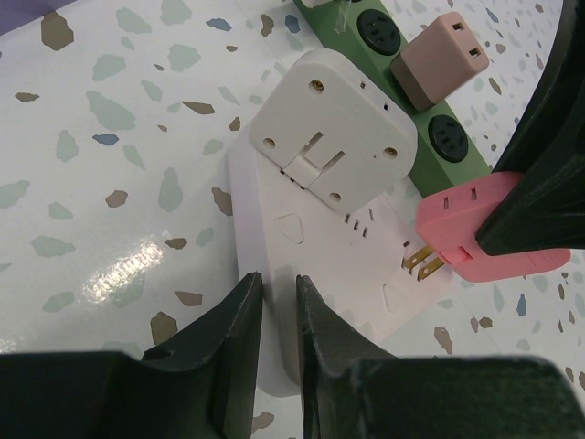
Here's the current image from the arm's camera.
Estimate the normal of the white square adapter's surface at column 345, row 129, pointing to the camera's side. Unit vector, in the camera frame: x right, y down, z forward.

x=-0.31, y=0.70, z=-0.64

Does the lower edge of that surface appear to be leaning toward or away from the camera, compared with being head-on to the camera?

away

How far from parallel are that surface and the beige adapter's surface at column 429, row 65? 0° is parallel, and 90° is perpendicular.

26 degrees

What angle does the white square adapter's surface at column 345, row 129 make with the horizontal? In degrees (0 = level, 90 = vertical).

77 degrees

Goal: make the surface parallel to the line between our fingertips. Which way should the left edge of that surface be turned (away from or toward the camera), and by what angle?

turn it 18 degrees toward the camera

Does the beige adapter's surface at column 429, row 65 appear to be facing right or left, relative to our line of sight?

left

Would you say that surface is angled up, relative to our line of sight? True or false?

false

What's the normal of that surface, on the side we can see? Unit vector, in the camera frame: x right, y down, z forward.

x=-0.68, y=0.47, z=-0.56

